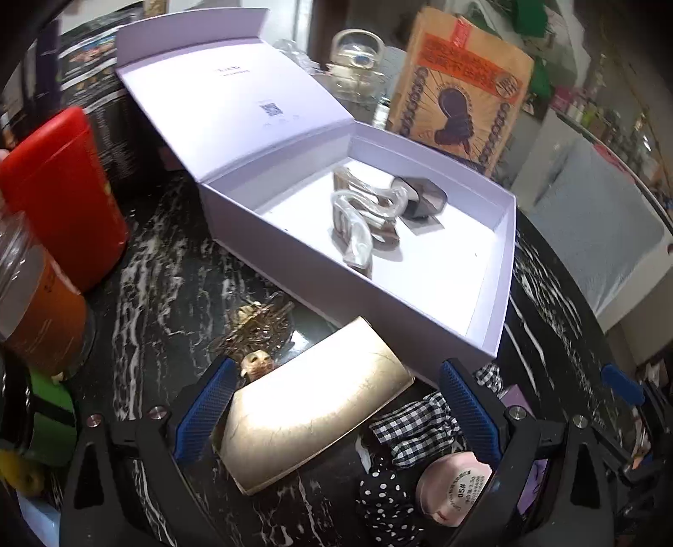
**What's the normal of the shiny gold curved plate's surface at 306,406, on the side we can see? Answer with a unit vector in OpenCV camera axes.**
x=0.15, y=-0.59, z=-0.79

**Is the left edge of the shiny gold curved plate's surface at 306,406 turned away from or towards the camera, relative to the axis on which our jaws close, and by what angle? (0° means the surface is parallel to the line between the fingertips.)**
7 degrees towards.

